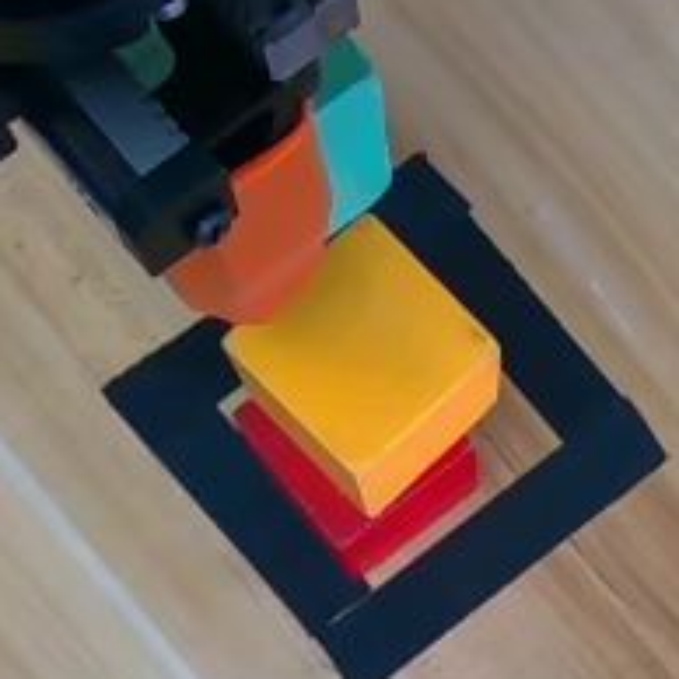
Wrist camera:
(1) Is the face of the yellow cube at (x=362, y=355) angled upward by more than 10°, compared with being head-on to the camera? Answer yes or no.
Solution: Yes.
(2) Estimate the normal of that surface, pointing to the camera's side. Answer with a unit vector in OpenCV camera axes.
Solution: [-0.10, -0.34, -0.93]
